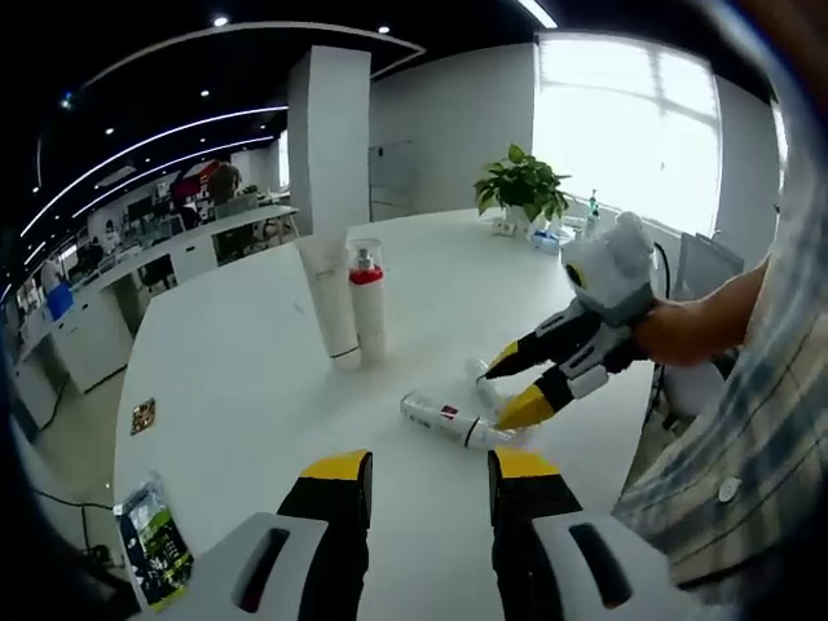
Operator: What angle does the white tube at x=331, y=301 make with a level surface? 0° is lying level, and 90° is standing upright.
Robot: 86 deg
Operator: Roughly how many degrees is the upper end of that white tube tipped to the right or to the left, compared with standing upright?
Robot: 4 deg left
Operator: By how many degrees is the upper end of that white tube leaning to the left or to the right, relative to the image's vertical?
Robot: 12 deg left
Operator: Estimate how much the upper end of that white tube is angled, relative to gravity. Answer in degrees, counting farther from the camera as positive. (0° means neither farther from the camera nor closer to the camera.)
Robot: 1
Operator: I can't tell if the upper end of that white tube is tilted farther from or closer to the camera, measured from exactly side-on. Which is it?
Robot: Closer
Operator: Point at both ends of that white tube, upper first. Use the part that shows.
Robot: x=319, y=233 and x=347, y=368
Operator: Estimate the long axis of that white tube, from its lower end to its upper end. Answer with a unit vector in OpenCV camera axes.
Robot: (-0.05, -0.88, -0.48)
